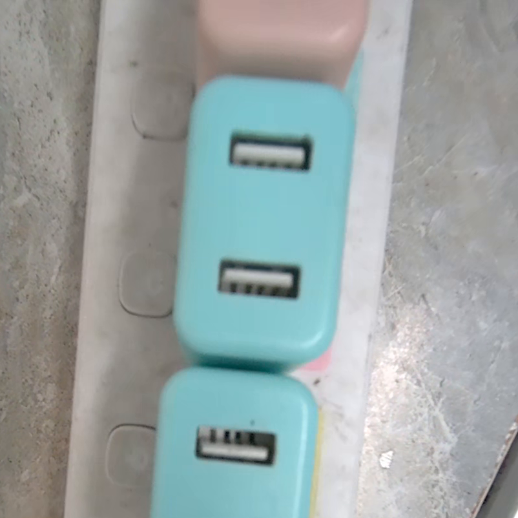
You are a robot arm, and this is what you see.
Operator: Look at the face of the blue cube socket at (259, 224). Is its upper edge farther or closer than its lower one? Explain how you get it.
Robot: Normal (right, down, forward): (0.11, -0.26, -0.96)
Result: Farther
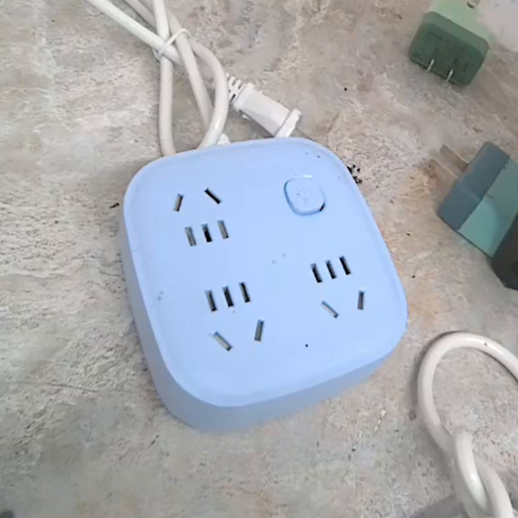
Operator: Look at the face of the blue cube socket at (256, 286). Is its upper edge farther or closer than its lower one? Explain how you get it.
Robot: Normal (right, down, forward): (0.22, -0.47, -0.86)
Result: Farther
